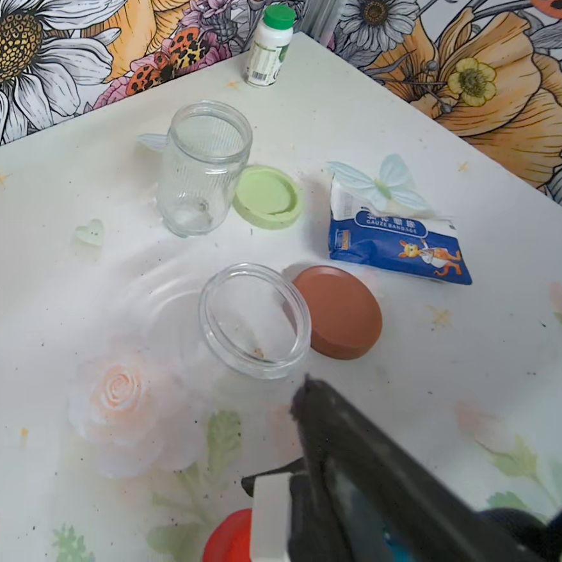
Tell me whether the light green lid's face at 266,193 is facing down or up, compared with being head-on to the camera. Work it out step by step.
Normal (right, down, forward): x=0.28, y=-0.51, z=-0.81
Result: Up
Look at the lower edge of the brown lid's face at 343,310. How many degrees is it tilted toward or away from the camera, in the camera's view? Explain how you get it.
Normal (right, down, forward): x=0.30, y=-0.51, z=-0.81
Result: 31 deg toward
